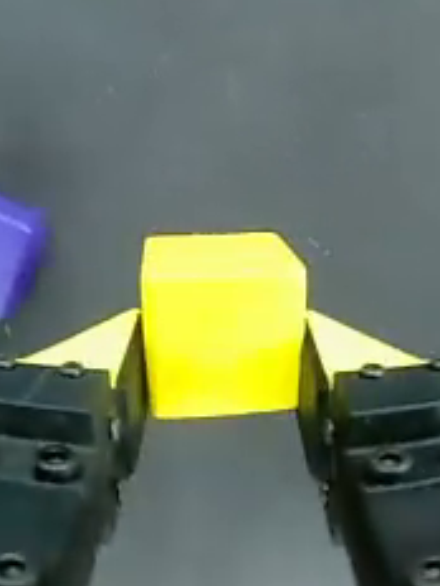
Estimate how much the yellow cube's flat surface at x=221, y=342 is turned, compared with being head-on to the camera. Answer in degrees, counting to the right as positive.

3

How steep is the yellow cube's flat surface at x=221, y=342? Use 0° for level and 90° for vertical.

4°

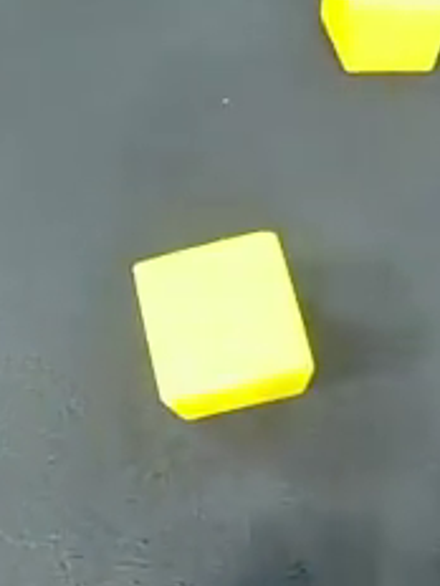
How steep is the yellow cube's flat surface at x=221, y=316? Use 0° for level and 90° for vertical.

1°

